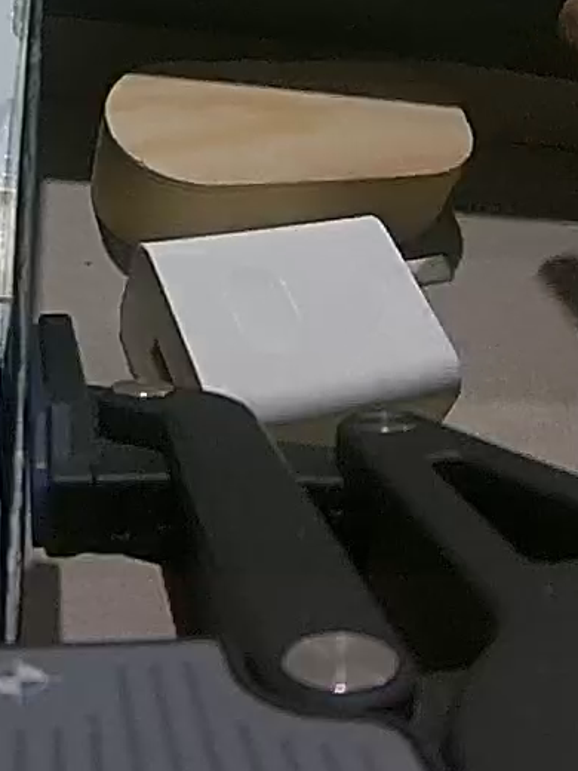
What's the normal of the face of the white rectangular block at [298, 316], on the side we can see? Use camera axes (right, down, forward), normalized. (0.27, -0.58, -0.77)
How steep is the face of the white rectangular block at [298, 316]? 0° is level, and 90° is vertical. 0°
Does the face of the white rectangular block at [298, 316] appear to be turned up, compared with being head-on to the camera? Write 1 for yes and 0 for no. 1
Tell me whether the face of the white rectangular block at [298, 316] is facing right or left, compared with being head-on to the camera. right
